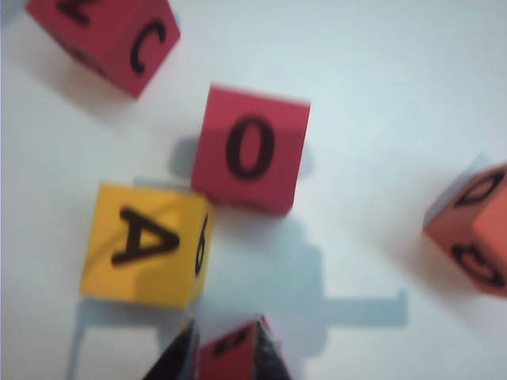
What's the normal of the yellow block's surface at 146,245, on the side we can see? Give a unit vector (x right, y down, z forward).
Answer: [-0.01, -0.13, -0.99]
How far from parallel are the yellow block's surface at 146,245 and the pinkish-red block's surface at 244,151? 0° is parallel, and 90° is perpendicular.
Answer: 0°
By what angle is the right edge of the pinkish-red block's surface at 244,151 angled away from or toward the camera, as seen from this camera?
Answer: Toward by 2°
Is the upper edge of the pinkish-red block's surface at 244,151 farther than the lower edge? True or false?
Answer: True
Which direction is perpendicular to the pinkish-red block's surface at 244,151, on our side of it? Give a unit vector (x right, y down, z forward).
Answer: [-0.01, -0.14, -0.99]
